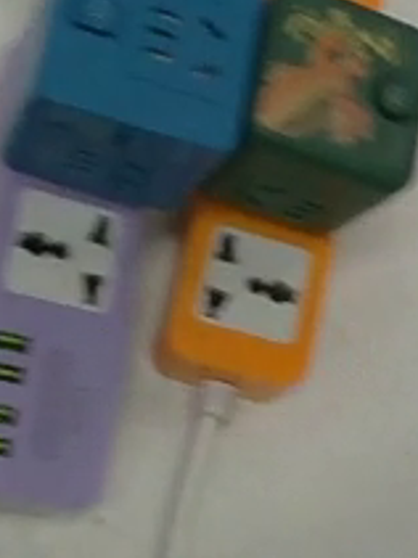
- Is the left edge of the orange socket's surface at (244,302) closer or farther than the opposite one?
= closer
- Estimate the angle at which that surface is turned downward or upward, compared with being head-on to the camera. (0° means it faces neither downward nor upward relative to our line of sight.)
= upward by 10°
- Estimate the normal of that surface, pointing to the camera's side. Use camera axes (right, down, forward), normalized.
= x=0.24, y=-0.18, z=-0.95
